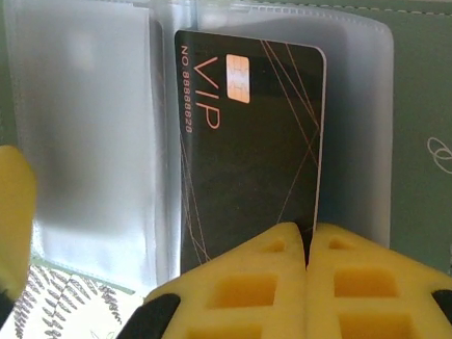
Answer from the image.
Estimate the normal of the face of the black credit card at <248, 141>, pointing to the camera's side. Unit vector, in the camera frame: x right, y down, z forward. (-0.59, 0.32, -0.74)
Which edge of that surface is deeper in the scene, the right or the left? Left.
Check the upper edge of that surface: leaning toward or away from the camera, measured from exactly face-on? Toward.
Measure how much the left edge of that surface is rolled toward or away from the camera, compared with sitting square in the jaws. Away by 26°.
